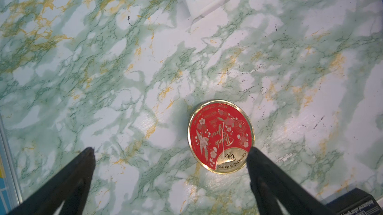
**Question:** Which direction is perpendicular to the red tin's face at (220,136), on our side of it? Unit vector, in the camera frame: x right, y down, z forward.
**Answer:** (0.05, 0.06, -1.00)

